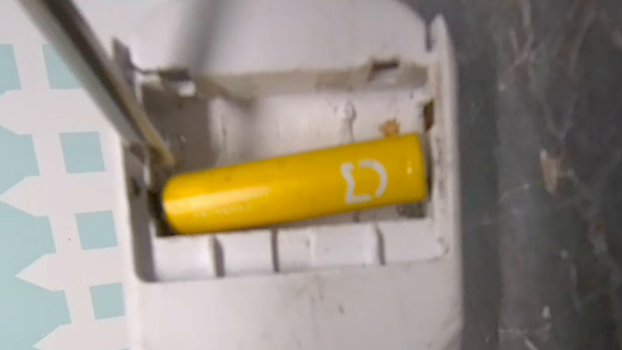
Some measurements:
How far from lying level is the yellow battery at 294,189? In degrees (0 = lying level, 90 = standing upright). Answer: 66 degrees
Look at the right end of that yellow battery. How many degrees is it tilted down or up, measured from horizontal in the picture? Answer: up by 11 degrees
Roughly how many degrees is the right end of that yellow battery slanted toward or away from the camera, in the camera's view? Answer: toward the camera by 5 degrees
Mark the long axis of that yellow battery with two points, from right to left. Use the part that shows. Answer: 425,164 and 164,214
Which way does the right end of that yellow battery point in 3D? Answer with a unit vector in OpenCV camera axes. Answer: x=0.98, y=-0.17, z=-0.04
